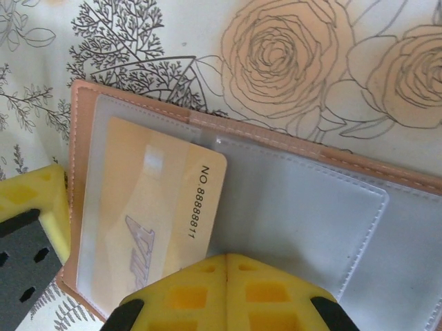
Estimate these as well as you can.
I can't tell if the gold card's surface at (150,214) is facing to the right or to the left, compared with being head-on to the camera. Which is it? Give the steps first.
Normal (right, down, forward): x=-0.45, y=0.13, z=-0.88
Result: To the left

